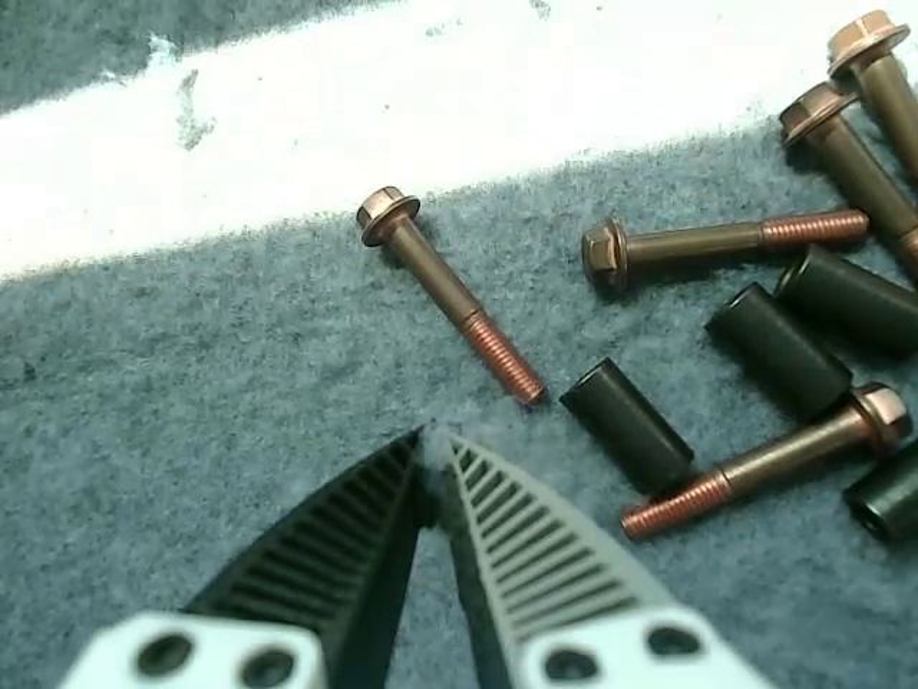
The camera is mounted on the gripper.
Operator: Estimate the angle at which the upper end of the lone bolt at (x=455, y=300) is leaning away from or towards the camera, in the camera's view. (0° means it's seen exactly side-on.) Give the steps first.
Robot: Ends: upper (x=369, y=196); lower (x=538, y=402)
Axis, lower to upper (right, down, forward): x=-0.63, y=-0.77, z=0.12
Result: 11° away.
